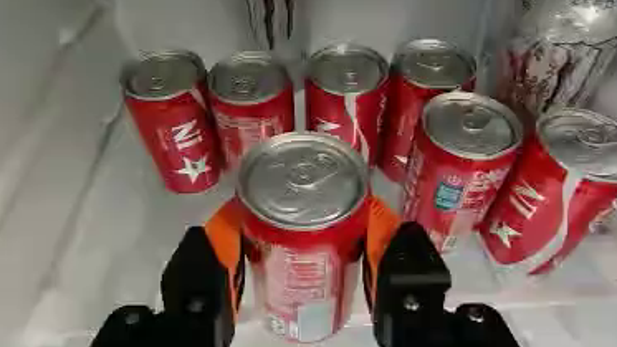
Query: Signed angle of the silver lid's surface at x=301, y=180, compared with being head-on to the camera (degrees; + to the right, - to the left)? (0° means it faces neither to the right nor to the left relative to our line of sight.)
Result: 0
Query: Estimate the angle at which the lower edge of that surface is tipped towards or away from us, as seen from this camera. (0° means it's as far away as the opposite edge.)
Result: towards by 31 degrees
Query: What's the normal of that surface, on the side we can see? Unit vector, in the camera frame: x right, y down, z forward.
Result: (0.02, -0.53, -0.85)
